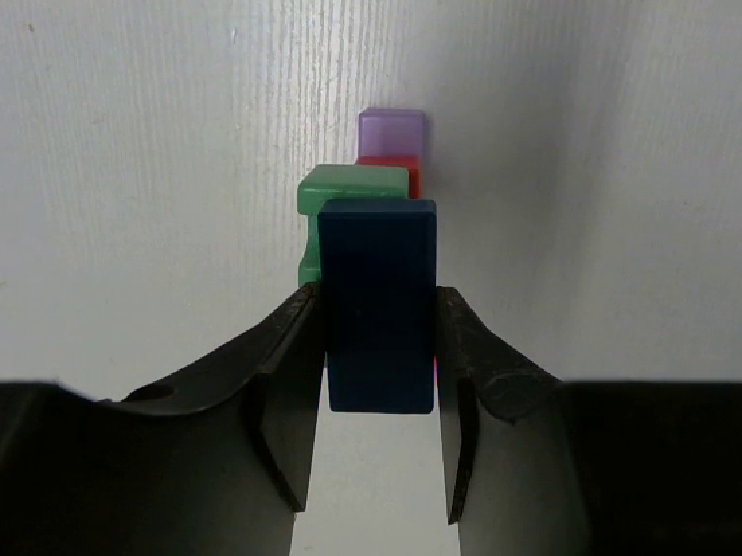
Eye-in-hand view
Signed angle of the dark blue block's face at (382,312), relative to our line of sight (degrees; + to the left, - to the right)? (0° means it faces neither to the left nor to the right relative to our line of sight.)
5
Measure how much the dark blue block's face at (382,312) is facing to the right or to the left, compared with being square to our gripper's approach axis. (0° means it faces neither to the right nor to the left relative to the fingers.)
Left by 2 degrees.
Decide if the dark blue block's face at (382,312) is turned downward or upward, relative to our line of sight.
Down.
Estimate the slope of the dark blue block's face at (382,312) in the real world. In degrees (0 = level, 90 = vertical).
2 degrees.
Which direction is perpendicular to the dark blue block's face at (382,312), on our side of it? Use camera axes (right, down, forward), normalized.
x=-0.09, y=0.41, z=-0.91
